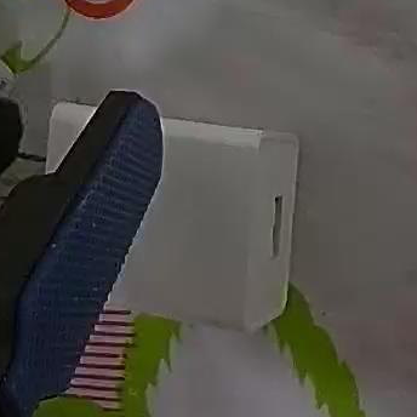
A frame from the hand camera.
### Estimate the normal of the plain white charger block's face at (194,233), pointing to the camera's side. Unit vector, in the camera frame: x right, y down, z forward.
x=-0.40, y=0.06, z=-0.91

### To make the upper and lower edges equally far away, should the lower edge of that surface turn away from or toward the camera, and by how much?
Turn it 5° toward the camera

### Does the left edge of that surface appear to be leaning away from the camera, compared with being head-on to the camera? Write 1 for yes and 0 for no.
1

